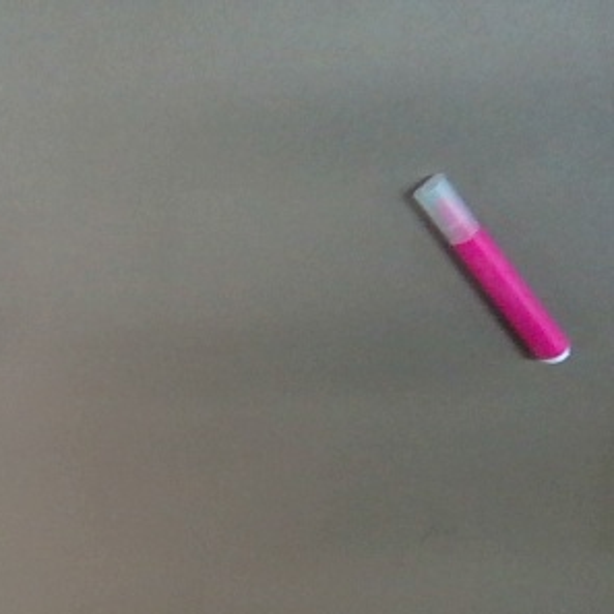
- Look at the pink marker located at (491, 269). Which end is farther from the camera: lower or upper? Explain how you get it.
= Ends: lower (561, 359); upper (424, 182)
Axis, upper to lower (right, down, forward): (0.59, 0.71, 0.39)
Result: The lower end
